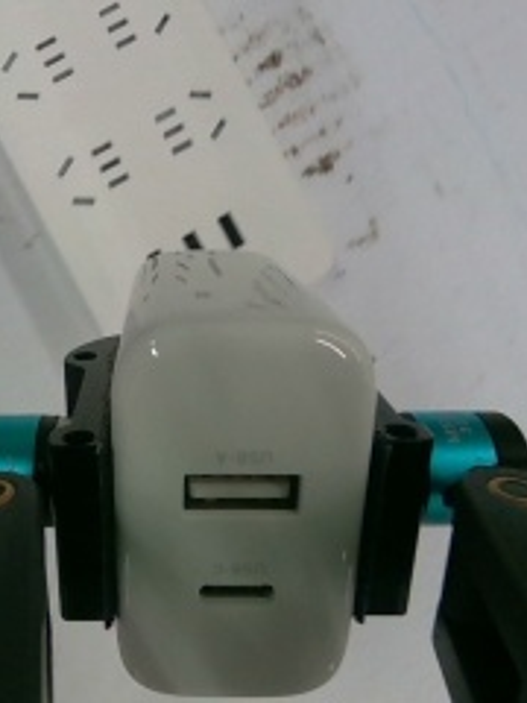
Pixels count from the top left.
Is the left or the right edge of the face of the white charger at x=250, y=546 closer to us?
left

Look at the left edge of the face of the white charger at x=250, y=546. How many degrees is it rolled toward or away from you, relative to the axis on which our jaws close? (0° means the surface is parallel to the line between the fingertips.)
1 degree away

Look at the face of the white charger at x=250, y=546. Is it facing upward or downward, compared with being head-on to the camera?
down

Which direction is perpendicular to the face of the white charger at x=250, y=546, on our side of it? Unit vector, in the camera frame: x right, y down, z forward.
x=0.17, y=0.30, z=-0.94

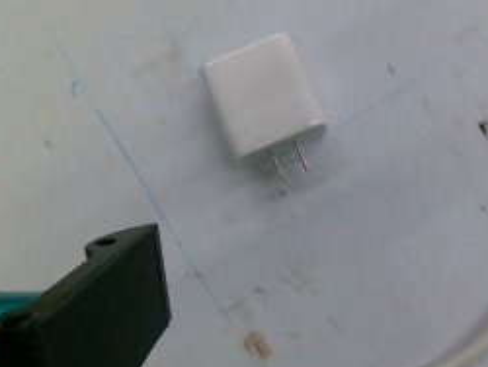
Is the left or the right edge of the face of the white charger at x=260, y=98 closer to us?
right

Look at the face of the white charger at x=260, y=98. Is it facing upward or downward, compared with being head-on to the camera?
up

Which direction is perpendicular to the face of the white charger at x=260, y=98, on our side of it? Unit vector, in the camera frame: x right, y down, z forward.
x=-0.18, y=-0.16, z=-0.97

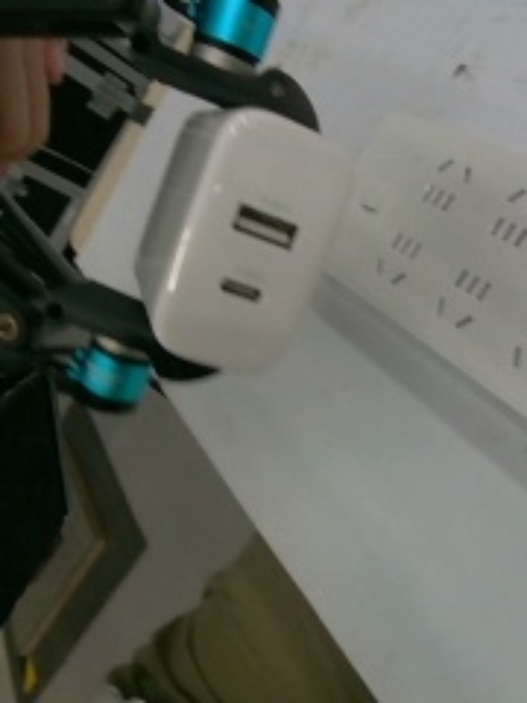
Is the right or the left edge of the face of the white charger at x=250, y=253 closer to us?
left

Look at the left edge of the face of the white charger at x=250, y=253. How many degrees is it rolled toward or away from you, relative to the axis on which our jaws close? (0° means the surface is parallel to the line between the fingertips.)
14 degrees toward

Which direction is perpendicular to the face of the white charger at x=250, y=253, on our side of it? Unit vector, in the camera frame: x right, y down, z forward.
x=0.20, y=0.35, z=-0.92

